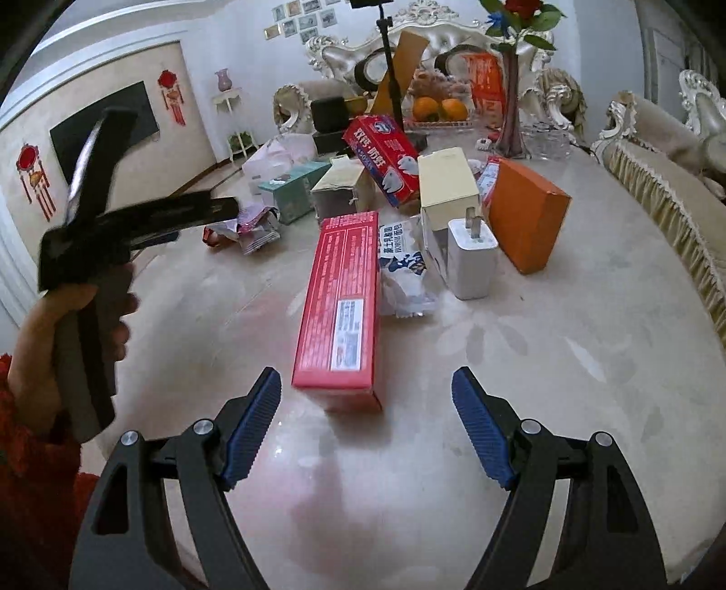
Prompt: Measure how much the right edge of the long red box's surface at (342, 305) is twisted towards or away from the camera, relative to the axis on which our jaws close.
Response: 14° towards

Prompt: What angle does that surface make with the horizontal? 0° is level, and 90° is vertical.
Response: 11°

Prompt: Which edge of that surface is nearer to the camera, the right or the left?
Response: right

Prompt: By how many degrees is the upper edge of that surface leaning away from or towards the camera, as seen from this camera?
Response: 35° away

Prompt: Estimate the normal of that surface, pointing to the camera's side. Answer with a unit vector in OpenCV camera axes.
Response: x=-0.26, y=-0.57, z=-0.78

